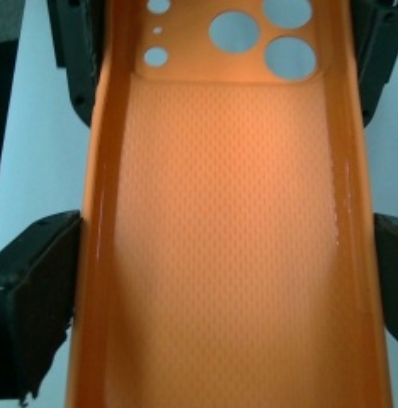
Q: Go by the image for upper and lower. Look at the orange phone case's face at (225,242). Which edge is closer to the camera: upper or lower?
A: lower
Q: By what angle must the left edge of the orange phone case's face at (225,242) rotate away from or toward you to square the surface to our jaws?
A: turn it 1° toward me
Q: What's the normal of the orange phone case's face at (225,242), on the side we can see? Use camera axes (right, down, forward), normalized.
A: (0.02, -0.24, -0.97)
